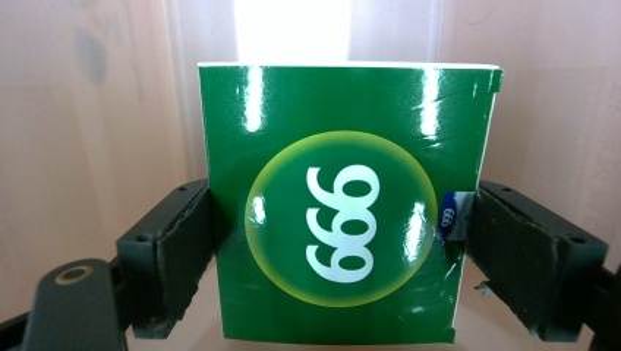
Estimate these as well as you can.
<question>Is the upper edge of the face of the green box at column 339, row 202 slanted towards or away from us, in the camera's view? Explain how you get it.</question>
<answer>Normal (right, down, forward): x=-0.04, y=0.26, z=-0.96
Result: towards us</answer>
